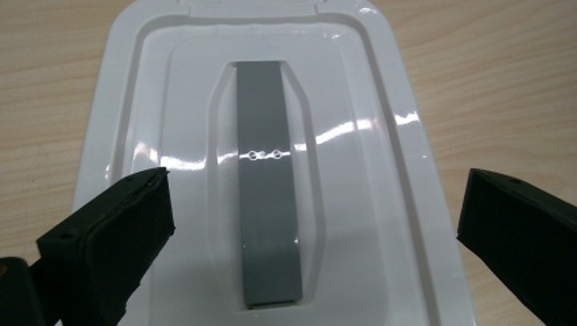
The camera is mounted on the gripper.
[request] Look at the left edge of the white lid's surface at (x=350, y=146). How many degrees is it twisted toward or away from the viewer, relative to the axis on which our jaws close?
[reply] Toward by 3°.
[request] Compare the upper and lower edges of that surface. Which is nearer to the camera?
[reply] Lower.
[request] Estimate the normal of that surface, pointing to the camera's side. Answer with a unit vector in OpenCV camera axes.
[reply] x=0.06, y=-0.36, z=-0.93
